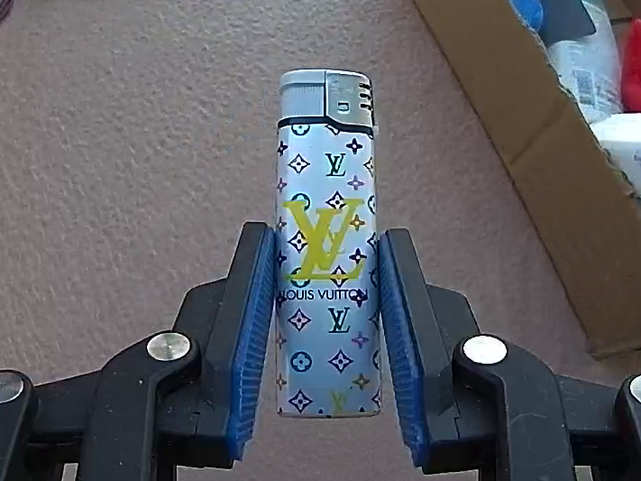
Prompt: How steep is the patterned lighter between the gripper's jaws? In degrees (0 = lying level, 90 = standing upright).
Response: 9 degrees.

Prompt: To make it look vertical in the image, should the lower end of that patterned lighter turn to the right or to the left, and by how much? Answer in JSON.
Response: {"turn": "left", "degrees": 1}

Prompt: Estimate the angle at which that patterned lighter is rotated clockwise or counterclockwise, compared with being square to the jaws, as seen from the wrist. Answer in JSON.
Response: {"direction": "CCW", "degrees": 2}

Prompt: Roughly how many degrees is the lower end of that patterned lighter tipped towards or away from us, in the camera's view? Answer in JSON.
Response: {"direction": "towards", "degrees": 10}

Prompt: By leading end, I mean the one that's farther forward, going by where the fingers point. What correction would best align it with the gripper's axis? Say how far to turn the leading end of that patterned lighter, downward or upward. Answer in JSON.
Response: {"turn": "down", "degrees": 50}

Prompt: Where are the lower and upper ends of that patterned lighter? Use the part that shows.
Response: [329, 416] and [322, 69]

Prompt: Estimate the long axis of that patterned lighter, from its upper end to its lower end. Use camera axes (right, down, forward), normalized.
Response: [0.02, 0.99, -0.16]

